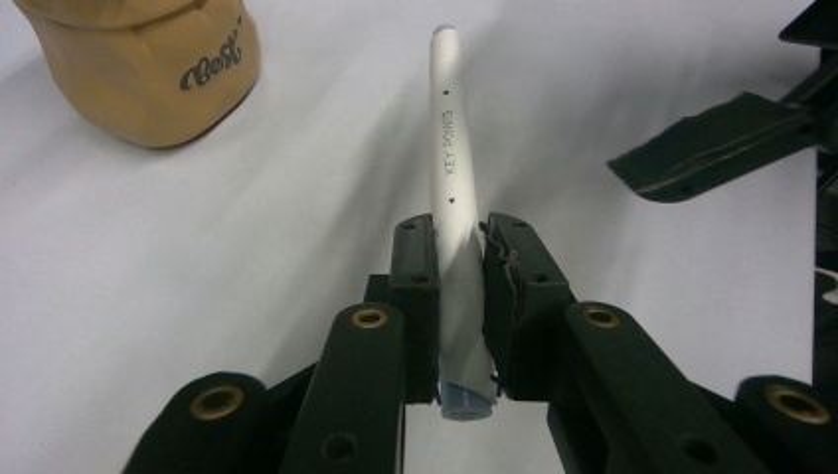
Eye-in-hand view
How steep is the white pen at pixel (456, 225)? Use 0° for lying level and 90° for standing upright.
4 degrees
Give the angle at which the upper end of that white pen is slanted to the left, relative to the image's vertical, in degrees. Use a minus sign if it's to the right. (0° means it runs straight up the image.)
4
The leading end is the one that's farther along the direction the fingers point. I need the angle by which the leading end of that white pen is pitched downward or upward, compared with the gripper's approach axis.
up by 41 degrees
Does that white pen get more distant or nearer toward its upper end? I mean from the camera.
more distant
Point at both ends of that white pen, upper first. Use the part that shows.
(443, 26) and (469, 419)
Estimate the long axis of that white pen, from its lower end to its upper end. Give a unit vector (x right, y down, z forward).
[-0.01, -0.86, 0.52]
